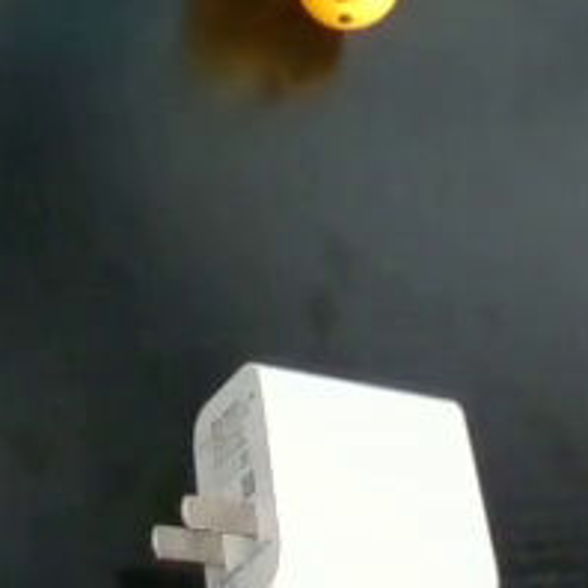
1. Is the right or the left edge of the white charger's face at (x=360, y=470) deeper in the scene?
Right.
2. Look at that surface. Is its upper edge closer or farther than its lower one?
Farther.
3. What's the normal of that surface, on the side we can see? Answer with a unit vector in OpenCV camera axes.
(0.50, -0.52, -0.70)
